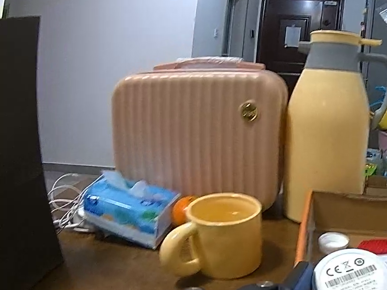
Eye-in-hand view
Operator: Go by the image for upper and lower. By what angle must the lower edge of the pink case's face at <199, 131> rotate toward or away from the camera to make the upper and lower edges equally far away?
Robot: Turn it 10 degrees toward the camera
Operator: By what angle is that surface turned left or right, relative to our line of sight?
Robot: 19 degrees left
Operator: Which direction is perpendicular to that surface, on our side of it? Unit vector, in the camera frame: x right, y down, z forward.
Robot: (-0.34, 0.21, -0.92)
